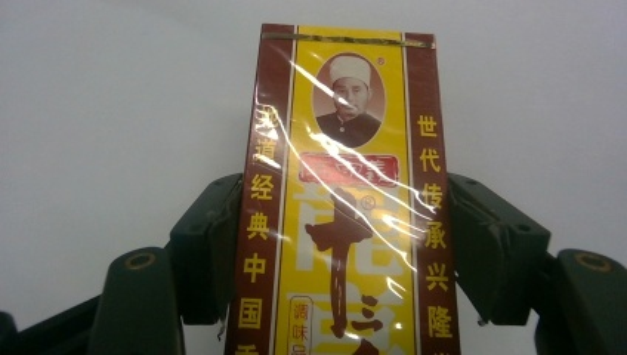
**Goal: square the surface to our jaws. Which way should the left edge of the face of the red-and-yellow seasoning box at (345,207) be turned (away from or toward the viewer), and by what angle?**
0 degrees

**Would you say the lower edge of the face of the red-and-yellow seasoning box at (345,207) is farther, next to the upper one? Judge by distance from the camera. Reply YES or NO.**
NO

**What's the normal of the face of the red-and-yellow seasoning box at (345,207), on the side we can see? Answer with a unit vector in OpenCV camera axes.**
(0.02, -0.28, -0.96)

